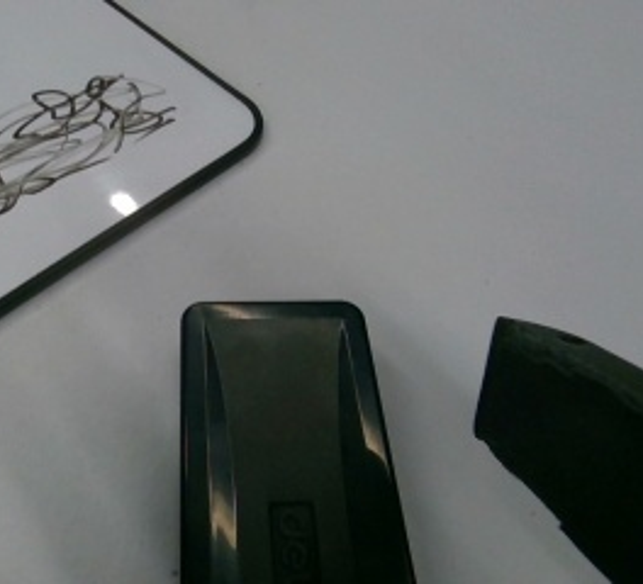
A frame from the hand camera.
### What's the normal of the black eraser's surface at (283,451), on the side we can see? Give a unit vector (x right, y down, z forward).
x=0.21, y=-0.51, z=-0.84

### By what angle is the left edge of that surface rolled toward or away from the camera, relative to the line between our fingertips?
away by 2 degrees

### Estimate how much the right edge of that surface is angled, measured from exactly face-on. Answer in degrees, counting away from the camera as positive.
9

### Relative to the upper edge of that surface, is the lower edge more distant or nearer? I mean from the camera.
nearer

